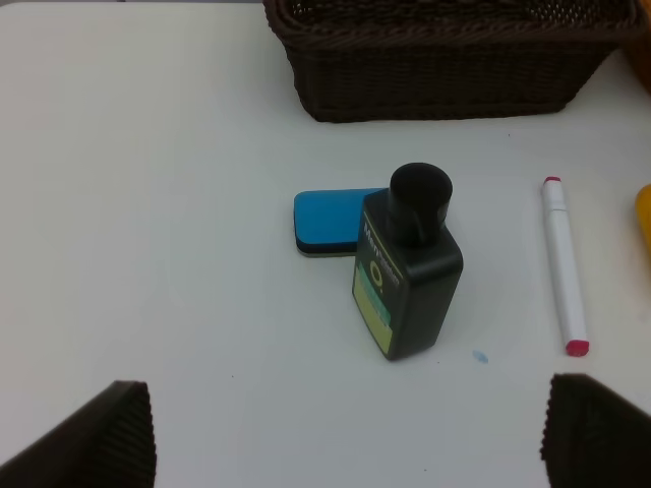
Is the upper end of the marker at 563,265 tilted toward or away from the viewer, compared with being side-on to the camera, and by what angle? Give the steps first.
Ends: upper 549,176; lower 577,356
Axis, lower to upper (right, down, forward): (0.10, -0.79, 0.60)
Result: 35 degrees away.
